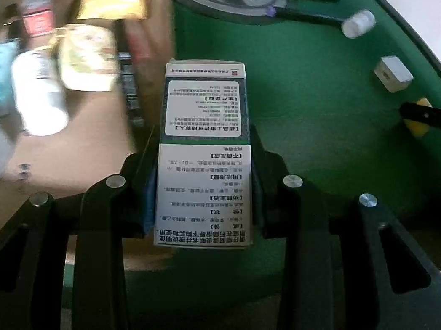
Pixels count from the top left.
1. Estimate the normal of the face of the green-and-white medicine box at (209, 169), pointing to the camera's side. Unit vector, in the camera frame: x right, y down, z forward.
[0.03, -0.23, -0.97]
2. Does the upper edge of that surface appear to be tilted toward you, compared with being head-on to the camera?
No.
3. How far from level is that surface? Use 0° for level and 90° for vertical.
15°.
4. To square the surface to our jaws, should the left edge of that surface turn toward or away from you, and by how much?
Turn it toward me by 3°.
